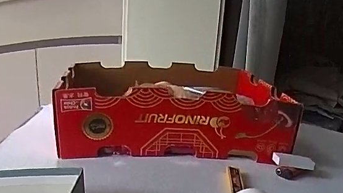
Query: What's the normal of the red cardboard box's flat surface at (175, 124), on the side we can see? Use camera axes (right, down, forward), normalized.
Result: (0.14, 0.24, -0.96)
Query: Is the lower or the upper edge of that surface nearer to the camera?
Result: the upper edge
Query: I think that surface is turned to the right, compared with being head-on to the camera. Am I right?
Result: yes
